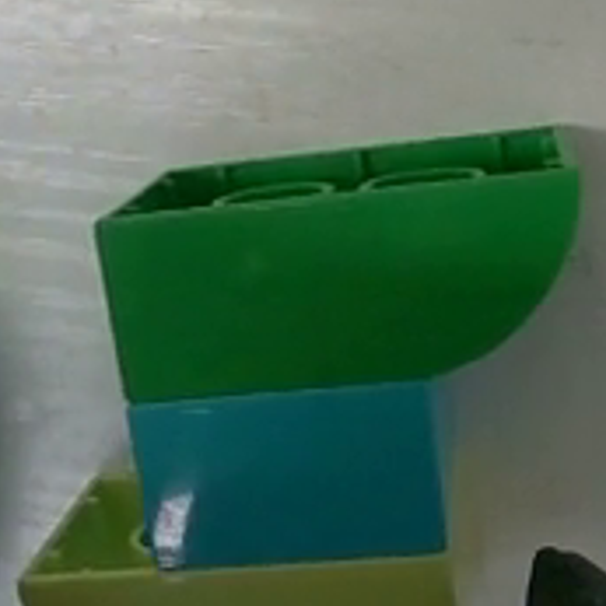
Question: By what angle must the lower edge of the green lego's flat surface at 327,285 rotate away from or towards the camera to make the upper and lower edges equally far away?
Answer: turn it 14 degrees towards the camera

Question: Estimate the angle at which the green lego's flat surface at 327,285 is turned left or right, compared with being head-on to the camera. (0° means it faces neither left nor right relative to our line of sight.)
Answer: 5 degrees left

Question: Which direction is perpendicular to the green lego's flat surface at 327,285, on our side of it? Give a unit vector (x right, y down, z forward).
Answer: x=-0.10, y=0.26, z=-0.96

